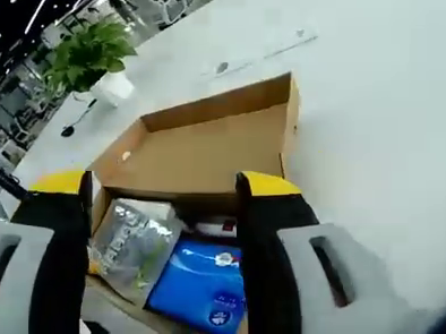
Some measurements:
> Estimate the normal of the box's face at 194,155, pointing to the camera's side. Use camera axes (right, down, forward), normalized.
x=-0.39, y=-0.72, z=-0.58
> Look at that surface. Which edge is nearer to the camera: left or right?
The right edge
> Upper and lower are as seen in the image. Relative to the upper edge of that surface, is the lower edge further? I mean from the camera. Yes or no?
No
